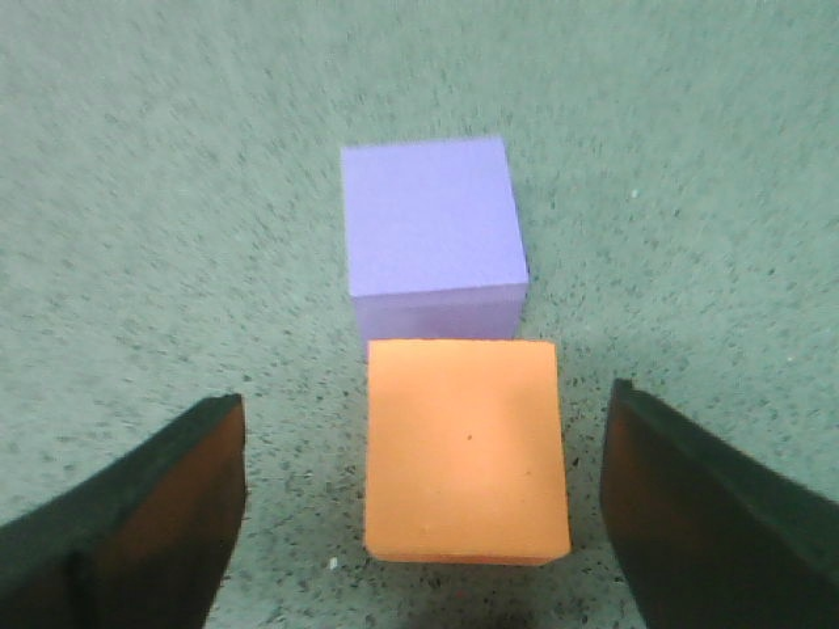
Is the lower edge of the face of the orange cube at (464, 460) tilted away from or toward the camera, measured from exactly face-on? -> toward the camera
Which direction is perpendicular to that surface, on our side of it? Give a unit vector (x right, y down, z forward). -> [-0.03, -0.41, -0.91]
